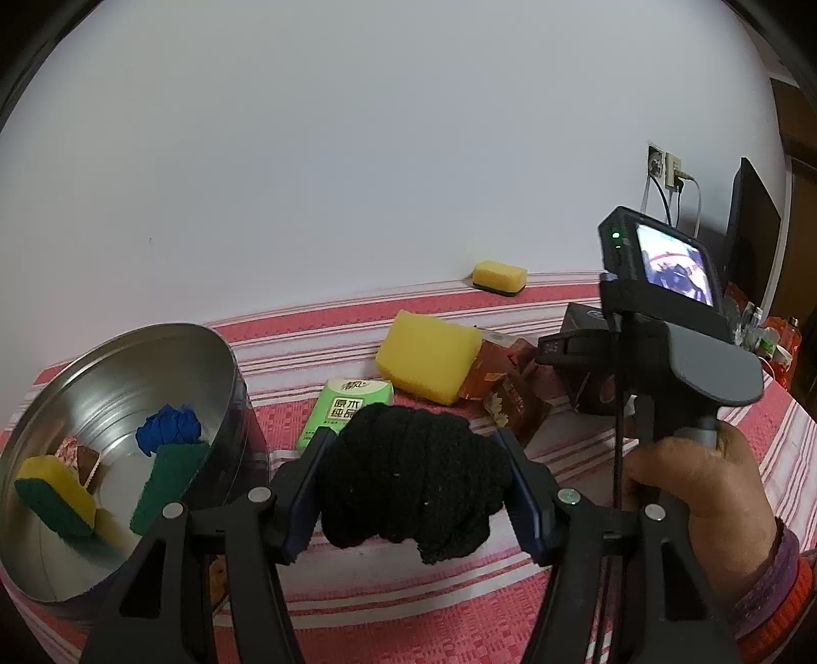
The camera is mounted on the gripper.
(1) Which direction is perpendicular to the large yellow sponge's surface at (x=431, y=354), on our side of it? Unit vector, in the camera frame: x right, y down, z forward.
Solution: x=-0.27, y=-0.64, z=-0.72
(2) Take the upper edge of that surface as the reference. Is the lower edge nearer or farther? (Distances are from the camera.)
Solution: nearer
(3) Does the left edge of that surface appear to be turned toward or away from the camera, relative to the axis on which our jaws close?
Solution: away
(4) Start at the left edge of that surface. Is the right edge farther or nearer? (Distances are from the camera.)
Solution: nearer
